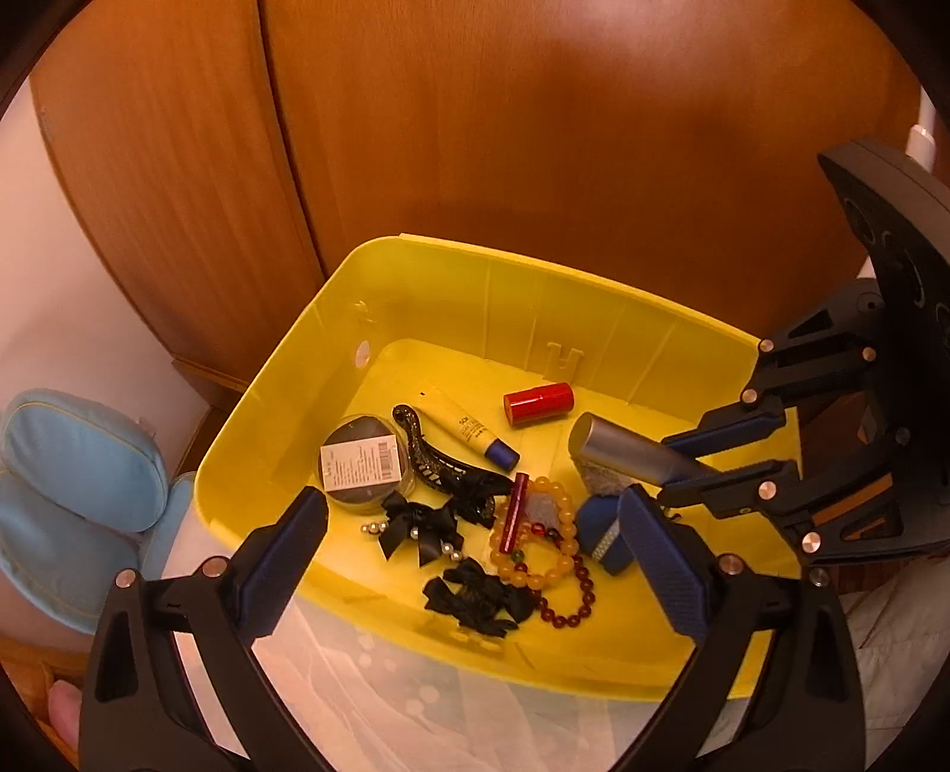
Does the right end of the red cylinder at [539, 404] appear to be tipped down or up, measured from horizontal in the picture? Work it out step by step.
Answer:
Ends: right [573, 394]; left [505, 413]
Result: up
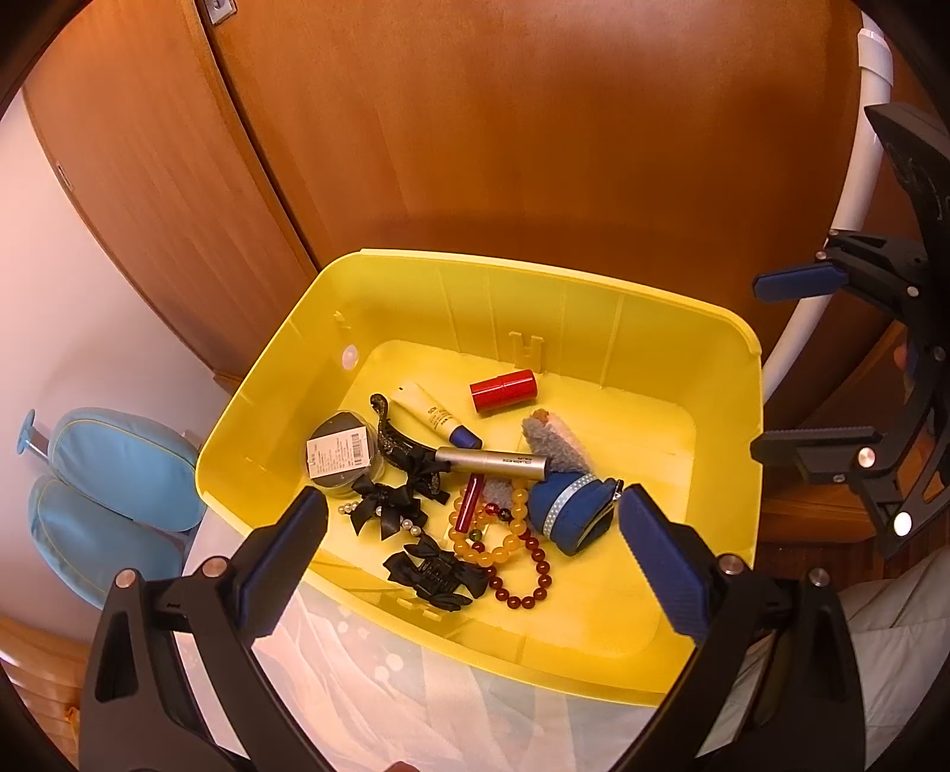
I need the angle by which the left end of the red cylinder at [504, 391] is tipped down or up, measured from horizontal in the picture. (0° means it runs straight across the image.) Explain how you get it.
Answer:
Ends: left [473, 401]; right [536, 381]
Result: down by 17 deg
